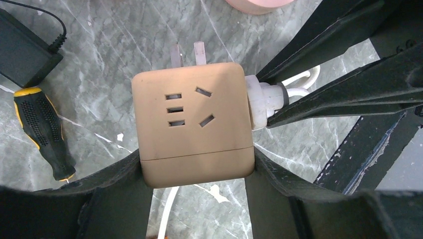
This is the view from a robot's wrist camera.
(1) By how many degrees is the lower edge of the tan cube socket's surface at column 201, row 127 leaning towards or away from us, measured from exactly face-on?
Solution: 2 degrees away
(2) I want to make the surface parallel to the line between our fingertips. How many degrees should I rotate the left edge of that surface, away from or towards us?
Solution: turn it 3 degrees away from us
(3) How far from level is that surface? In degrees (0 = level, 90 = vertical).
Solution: 19 degrees
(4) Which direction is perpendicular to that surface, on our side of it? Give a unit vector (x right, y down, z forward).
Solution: x=0.05, y=0.00, z=-1.00
